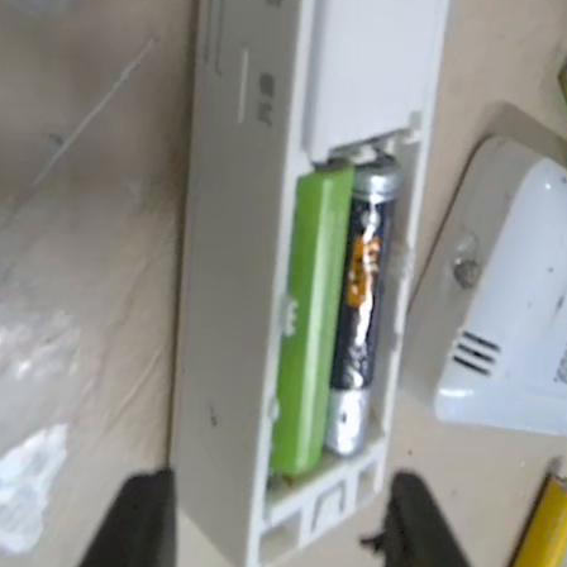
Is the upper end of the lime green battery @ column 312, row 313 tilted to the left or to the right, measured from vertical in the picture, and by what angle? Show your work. Ends: upper column 328, row 162; lower column 293, row 478
Result: 6 degrees right
